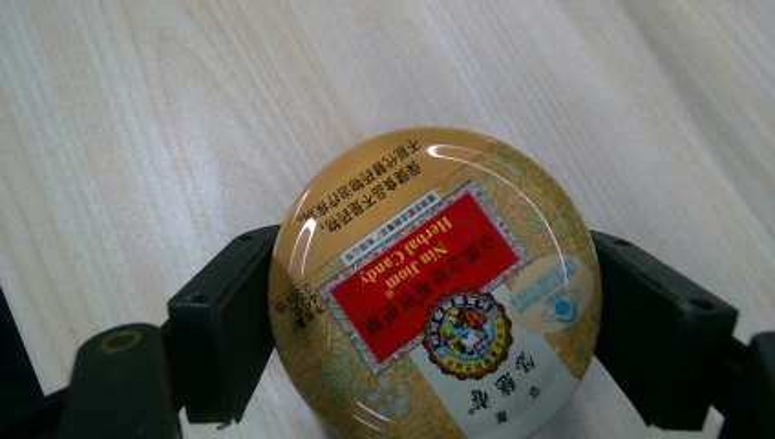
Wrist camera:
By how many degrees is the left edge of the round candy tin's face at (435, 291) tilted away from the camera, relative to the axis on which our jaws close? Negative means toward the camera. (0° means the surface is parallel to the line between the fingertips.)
1
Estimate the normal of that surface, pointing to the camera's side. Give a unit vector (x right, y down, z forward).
[0.00, -0.14, -0.99]
